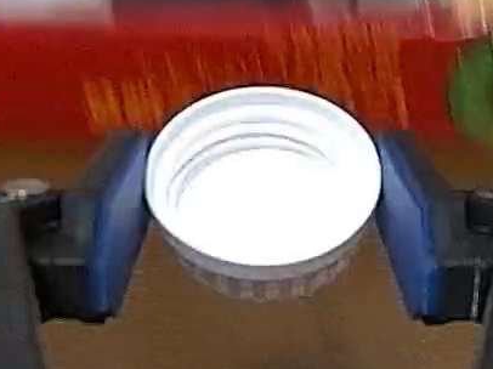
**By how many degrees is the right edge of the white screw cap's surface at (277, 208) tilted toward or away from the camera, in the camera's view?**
6 degrees toward the camera

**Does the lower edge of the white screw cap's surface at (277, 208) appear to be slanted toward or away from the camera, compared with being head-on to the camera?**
Toward the camera

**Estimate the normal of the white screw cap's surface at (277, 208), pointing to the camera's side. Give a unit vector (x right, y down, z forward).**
(-0.12, -0.52, -0.84)

